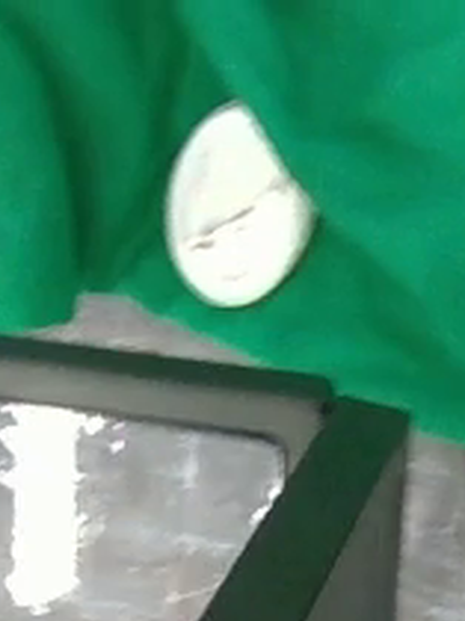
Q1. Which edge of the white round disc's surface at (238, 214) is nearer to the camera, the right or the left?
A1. Right.

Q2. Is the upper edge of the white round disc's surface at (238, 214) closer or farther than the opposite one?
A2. Farther.

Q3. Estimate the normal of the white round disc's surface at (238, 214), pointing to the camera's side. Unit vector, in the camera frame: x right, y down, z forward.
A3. [-0.69, -0.12, -0.71]

